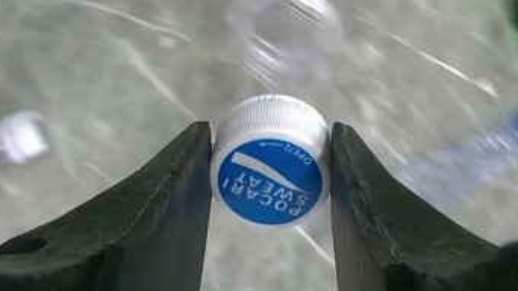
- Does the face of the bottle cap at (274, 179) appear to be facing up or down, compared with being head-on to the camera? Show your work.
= Normal (right, down, forward): (-0.04, 0.49, -0.87)
Result: Down
